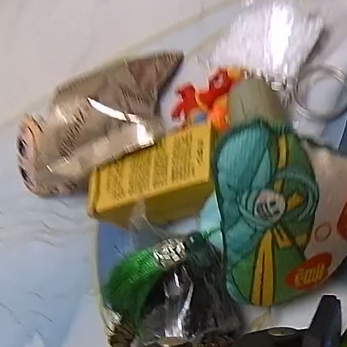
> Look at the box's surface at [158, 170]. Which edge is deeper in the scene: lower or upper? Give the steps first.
Normal (right, down, forward): x=-0.56, y=-0.39, z=-0.73
Result: upper
